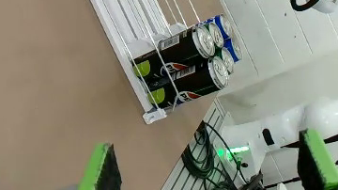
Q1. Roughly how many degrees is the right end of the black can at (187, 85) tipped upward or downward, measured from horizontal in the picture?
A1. 20° upward

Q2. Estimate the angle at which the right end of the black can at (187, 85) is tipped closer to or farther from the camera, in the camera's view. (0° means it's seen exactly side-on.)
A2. 26° closer to the camera

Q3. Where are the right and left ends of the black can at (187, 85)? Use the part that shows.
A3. (227, 70) and (148, 99)

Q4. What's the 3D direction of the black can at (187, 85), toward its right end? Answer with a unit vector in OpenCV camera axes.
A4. [0.82, -0.30, -0.49]

